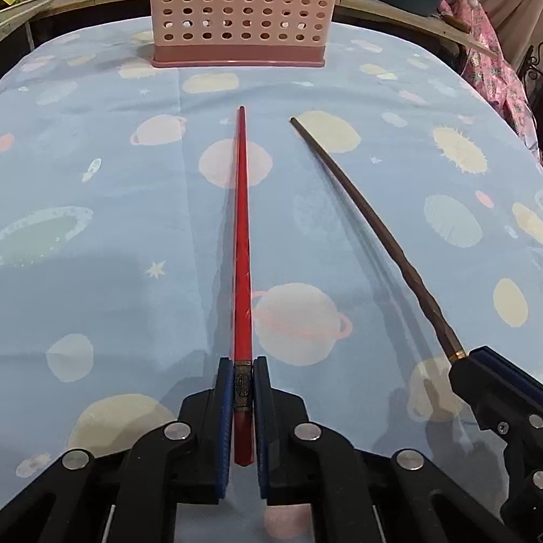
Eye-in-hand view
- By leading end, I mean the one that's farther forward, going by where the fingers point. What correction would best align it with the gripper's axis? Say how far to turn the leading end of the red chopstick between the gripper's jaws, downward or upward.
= turn it down by 40 deg
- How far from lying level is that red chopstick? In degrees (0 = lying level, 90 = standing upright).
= 5 deg
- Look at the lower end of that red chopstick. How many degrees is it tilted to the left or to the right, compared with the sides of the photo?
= 0 deg
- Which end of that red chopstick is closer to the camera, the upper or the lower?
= lower
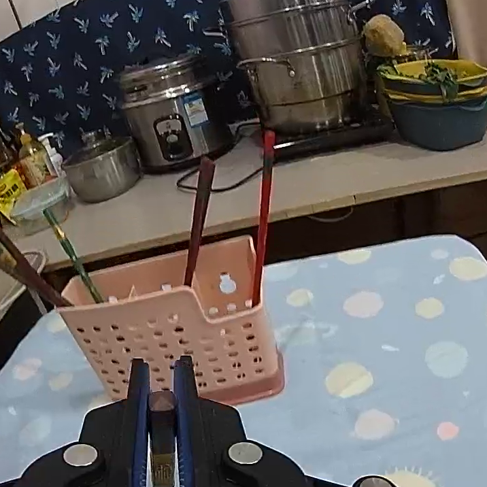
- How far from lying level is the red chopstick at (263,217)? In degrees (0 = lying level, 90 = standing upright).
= 64 deg
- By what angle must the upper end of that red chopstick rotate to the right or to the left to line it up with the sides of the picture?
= turn it left by 5 deg
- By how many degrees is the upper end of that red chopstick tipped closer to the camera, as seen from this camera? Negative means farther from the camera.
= 8
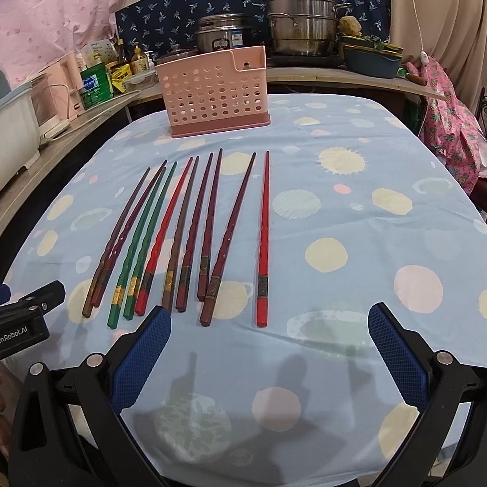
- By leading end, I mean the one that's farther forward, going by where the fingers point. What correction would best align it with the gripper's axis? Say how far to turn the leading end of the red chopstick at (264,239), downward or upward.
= turn it down by 33 deg
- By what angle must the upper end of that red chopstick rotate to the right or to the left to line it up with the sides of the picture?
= turn it left by 2 deg
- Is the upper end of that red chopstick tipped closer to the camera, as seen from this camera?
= nope
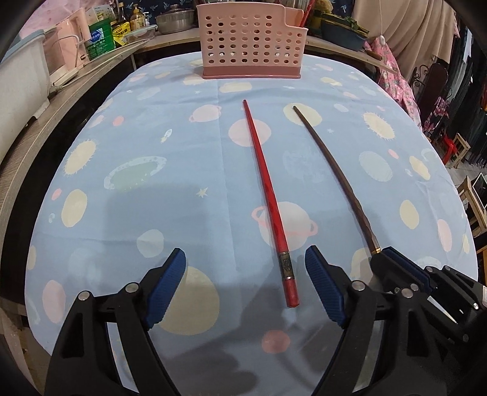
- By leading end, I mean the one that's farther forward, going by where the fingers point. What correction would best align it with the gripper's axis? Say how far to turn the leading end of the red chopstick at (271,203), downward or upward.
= turn it down by 43 deg
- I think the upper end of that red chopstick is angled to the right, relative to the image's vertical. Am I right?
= nope
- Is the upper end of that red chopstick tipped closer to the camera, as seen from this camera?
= nope
